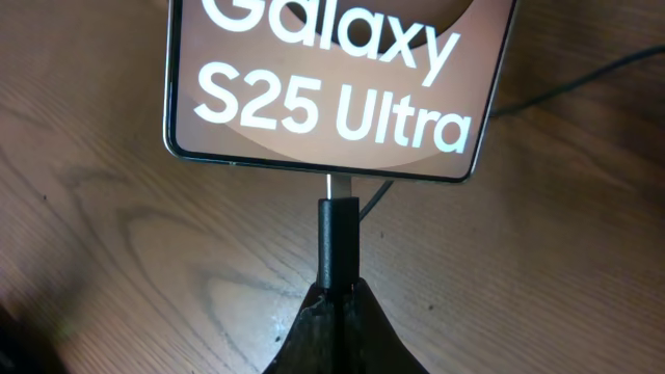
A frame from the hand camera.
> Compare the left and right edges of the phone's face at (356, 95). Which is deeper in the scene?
Right
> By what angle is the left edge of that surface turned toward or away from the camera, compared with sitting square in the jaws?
14 deg toward
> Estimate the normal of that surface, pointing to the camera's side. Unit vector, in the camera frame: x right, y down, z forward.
[0.24, 0.35, -0.91]
